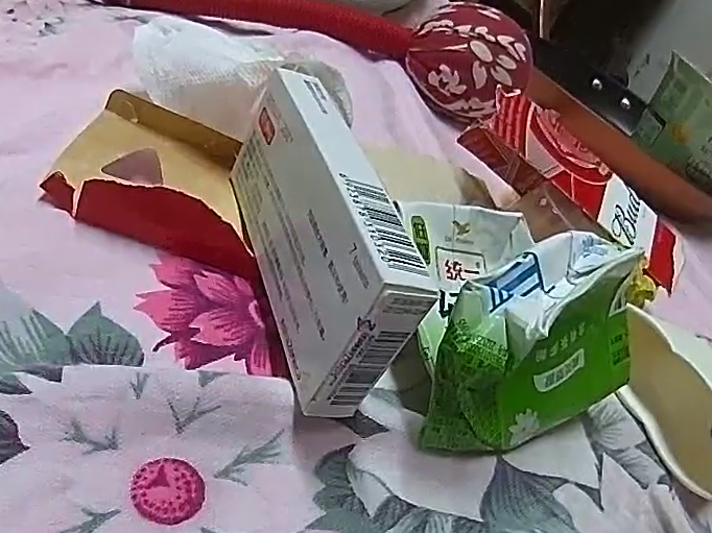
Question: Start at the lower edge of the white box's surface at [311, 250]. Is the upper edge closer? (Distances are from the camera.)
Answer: no

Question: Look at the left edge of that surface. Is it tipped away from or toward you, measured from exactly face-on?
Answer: away from me

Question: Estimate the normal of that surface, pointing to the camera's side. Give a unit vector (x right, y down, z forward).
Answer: x=-0.85, y=-0.12, z=-0.51

